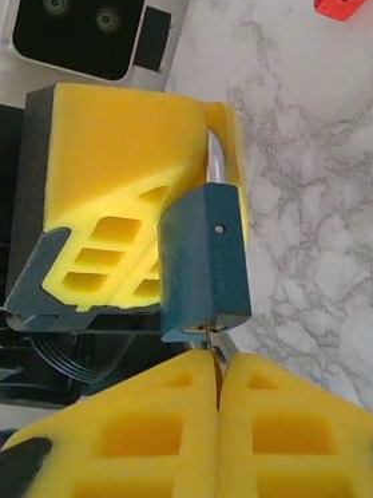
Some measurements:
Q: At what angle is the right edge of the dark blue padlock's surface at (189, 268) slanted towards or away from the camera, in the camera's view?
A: towards by 60 degrees
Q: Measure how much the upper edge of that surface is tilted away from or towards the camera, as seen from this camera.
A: away by 6 degrees
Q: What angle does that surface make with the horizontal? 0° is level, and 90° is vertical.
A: 10 degrees
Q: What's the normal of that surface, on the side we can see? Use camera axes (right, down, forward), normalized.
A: (-0.87, -0.07, -0.49)
